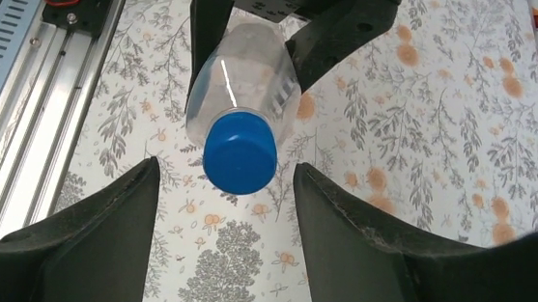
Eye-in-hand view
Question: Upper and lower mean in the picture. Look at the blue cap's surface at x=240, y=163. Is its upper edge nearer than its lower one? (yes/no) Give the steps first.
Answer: Normal (right, down, forward): (0.06, 0.45, -0.89)
Result: Yes

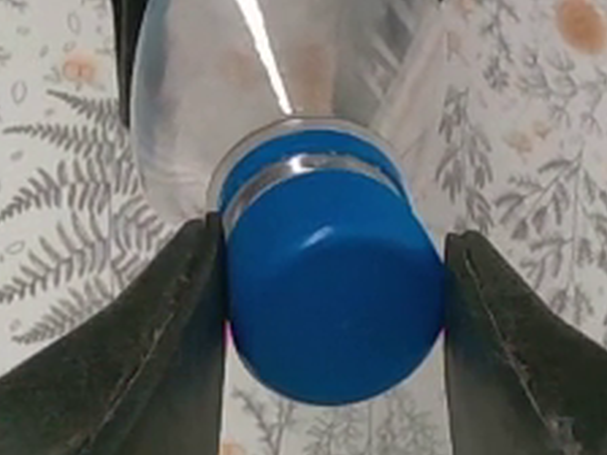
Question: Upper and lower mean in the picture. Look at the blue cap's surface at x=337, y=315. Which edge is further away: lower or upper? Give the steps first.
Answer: Normal (right, down, forward): (0.07, 0.54, -0.84)
Result: The lower edge

